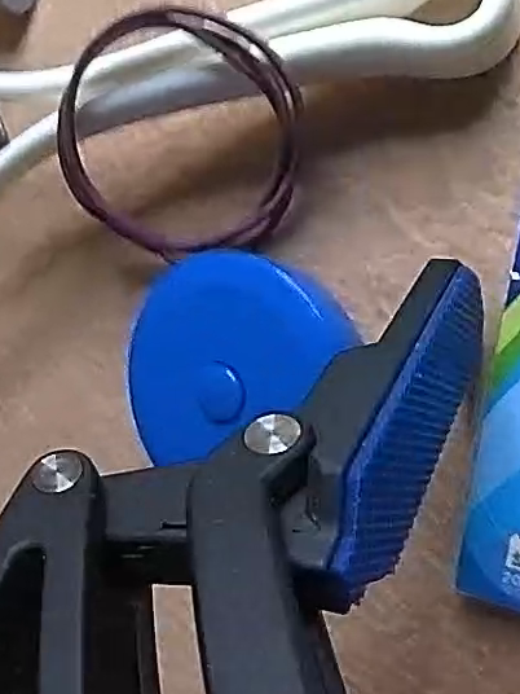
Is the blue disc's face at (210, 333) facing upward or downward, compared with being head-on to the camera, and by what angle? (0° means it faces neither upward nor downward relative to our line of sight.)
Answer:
0°.
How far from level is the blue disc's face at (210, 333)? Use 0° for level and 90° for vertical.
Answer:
0°.
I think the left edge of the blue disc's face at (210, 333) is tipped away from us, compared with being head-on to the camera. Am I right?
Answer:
Yes.
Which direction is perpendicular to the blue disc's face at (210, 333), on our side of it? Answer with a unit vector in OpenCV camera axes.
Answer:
x=-0.56, y=0.01, z=-0.83
